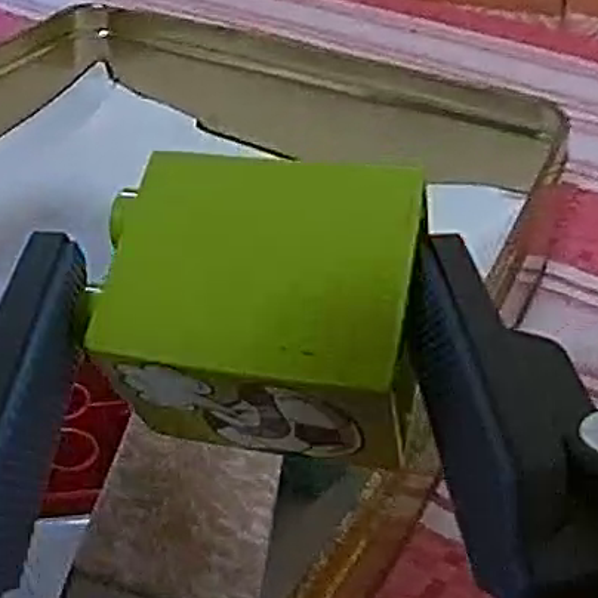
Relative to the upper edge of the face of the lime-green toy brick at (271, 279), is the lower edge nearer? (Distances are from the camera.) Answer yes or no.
yes

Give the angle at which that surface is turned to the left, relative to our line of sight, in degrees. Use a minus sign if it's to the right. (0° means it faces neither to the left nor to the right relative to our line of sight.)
4

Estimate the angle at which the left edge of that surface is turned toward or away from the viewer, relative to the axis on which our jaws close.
away by 6°

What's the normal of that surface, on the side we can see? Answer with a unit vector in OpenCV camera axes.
[-0.04, -0.44, -0.90]

